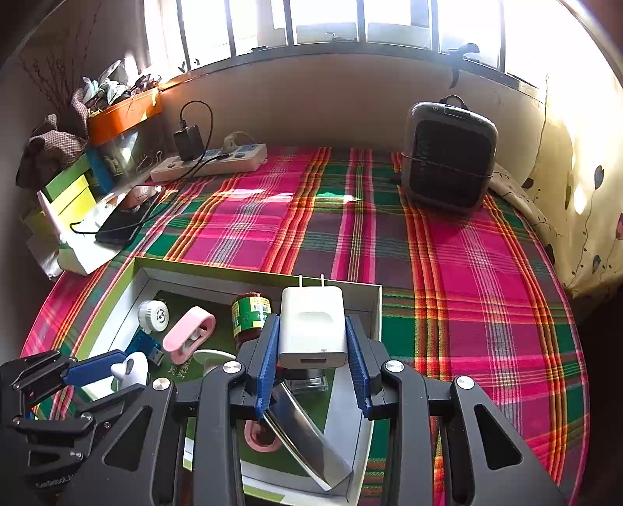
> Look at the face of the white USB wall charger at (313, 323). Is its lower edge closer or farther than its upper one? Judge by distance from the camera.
closer
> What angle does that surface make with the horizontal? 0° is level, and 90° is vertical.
4°
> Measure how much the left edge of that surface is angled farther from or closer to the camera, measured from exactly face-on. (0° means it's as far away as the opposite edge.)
1° closer
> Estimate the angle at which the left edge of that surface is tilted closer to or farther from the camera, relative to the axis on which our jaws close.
0°
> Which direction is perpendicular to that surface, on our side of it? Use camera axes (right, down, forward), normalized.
(0.01, -0.72, -0.70)
